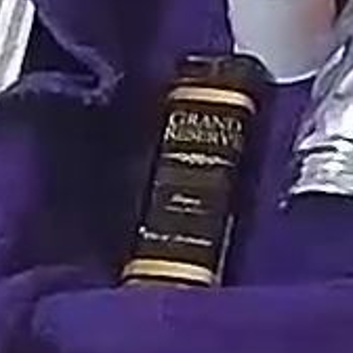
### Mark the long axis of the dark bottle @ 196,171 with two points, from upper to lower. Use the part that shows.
221,49 and 173,293

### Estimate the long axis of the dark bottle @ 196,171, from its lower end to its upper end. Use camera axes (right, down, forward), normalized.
(0.16, -0.76, 0.64)

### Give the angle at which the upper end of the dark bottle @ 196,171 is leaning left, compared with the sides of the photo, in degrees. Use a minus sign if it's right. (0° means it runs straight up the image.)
-11

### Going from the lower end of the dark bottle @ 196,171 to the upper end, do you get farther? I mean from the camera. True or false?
true

